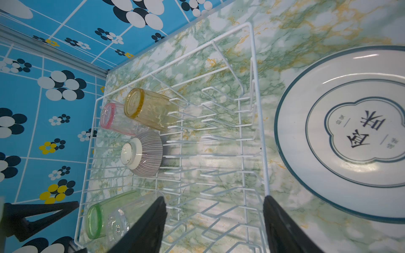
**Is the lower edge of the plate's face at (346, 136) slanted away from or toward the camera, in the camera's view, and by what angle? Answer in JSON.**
{"direction": "toward", "degrees": 6}

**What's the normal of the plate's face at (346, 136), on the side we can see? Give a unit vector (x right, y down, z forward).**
(-0.59, -0.16, -0.79)

